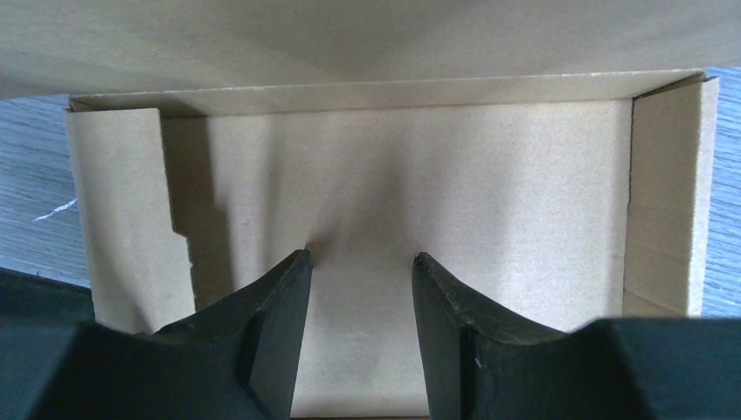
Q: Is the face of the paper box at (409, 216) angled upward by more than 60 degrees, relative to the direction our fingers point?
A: no
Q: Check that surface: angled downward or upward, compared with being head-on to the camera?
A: down
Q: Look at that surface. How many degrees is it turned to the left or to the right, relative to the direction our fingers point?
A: left by 1 degree
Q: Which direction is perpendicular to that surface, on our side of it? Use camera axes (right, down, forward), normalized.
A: (0.00, 0.16, -0.99)
